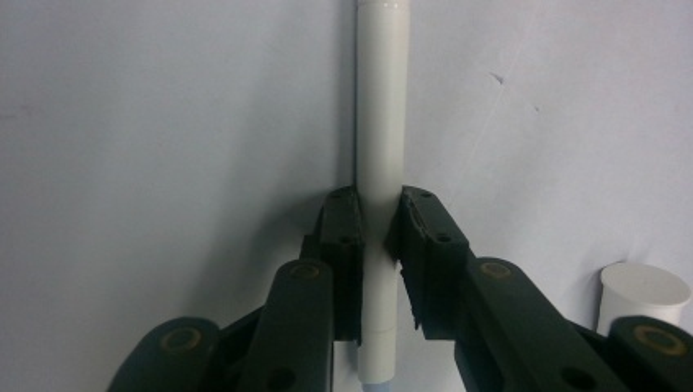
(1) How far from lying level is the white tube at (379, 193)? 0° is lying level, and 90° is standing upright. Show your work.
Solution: Ends: upper (383, 0); lower (375, 383)
Axis, lower to upper (right, down, forward): (-0.01, -0.96, -0.27)
Up: (0.26, 0.31, -0.91)
Result: 3°.
